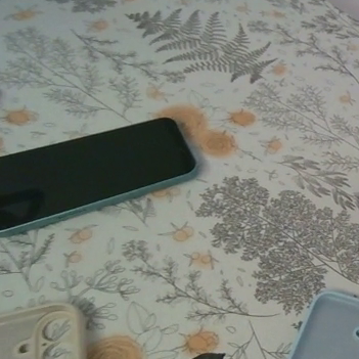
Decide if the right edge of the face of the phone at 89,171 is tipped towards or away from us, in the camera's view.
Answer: Towards us.
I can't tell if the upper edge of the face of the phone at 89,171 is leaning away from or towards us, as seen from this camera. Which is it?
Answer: Away from us.
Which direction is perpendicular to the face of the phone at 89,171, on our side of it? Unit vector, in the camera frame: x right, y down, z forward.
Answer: x=-0.20, y=-0.58, z=-0.79
